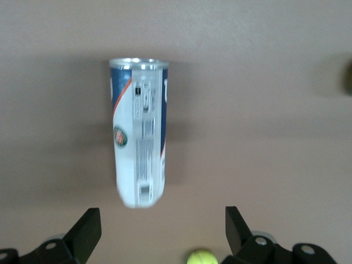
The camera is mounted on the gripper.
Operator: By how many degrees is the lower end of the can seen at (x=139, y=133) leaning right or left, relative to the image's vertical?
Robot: 1° right.
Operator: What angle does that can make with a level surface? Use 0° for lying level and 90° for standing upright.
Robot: 1°.
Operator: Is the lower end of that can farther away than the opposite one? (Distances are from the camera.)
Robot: Yes.
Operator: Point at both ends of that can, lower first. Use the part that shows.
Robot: (x=141, y=208) and (x=137, y=58)
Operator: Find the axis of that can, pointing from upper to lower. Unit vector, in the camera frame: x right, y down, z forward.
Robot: (-0.04, 0.93, 0.35)
